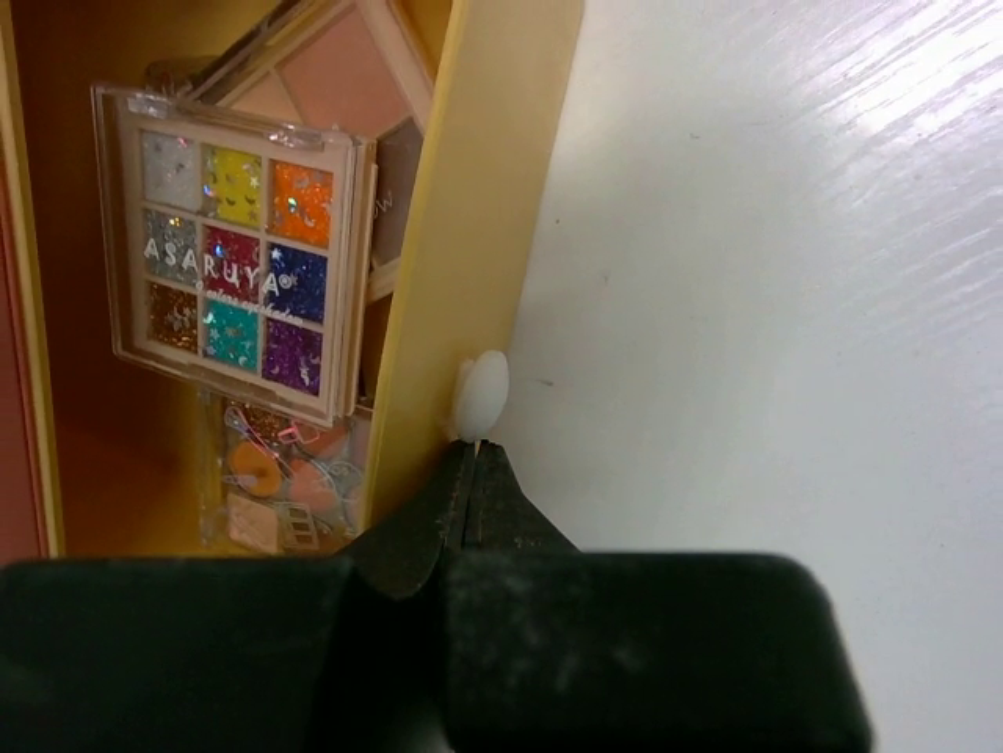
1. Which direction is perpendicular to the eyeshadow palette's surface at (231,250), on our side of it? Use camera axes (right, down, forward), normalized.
(-0.32, 0.25, -0.91)
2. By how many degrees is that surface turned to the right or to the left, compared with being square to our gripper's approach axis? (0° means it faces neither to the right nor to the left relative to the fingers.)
Left by 22 degrees
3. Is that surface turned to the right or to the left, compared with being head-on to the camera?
Left
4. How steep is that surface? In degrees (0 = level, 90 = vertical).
3 degrees
